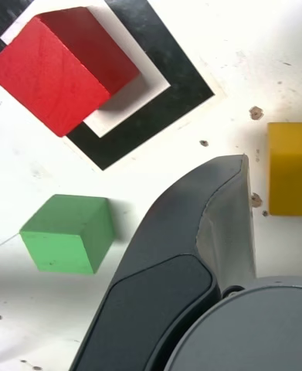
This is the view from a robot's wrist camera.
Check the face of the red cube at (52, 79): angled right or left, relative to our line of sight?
left

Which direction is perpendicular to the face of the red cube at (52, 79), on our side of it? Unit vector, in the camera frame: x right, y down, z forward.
x=-0.29, y=0.57, z=-0.77

